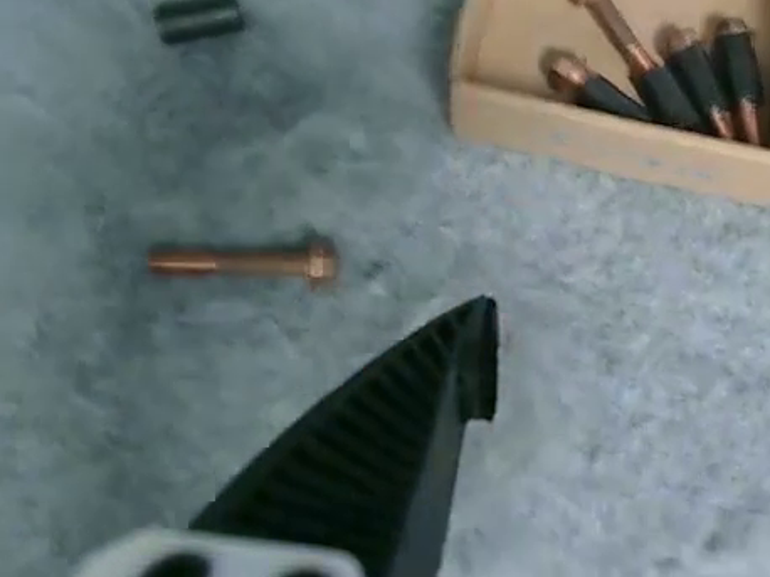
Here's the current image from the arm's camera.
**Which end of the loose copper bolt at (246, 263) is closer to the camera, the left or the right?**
Right.

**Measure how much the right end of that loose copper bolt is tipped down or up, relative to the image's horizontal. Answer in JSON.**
{"direction": "down", "degrees": 1}

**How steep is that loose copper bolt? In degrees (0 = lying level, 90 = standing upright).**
3°.

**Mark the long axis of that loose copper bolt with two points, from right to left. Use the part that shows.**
(336, 264) and (148, 261)

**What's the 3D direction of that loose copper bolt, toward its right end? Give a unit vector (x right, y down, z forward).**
[0.99, 0.03, -0.14]

